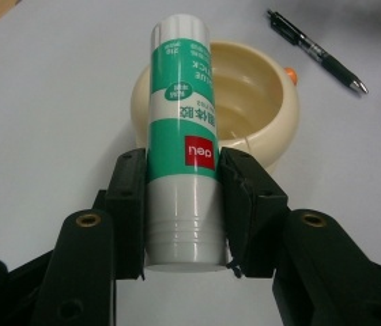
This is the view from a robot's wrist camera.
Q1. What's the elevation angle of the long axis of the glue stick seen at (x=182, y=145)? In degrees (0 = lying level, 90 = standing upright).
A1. 7 degrees

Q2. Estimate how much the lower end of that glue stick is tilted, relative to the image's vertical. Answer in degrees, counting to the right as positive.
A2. 1

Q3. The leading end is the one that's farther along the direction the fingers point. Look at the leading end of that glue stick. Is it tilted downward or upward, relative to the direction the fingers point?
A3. Up

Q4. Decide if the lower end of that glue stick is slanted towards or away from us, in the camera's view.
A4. Towards

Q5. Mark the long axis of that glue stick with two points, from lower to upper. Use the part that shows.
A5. (x=184, y=269) and (x=180, y=14)

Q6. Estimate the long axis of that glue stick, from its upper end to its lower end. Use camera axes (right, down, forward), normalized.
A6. x=0.02, y=0.93, z=-0.38

